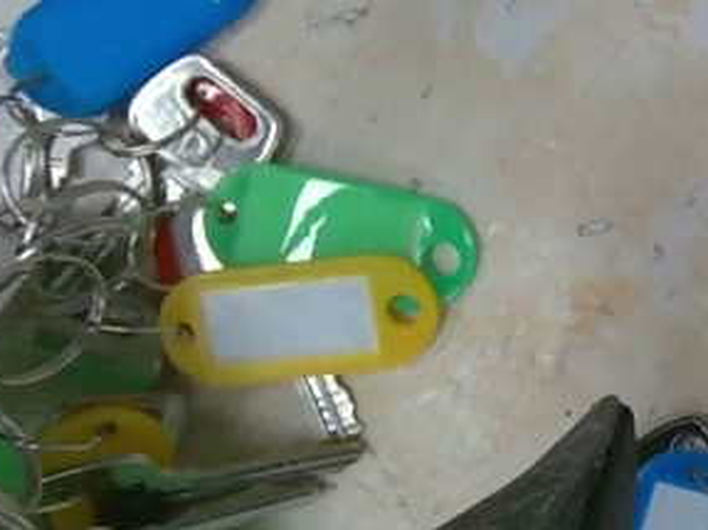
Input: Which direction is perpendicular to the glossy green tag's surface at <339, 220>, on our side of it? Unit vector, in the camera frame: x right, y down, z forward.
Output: x=-0.21, y=0.13, z=-0.97
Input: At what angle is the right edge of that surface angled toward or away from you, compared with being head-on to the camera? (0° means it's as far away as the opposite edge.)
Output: 13 deg toward me.
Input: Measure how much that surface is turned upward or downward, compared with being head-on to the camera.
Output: 5 deg downward.
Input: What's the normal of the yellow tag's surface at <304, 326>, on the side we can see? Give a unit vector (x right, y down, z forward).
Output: x=-0.23, y=0.13, z=-0.96
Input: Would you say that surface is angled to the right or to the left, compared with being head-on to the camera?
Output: To the left.
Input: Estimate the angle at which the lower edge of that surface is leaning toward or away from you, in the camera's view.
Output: 11 deg away from me.
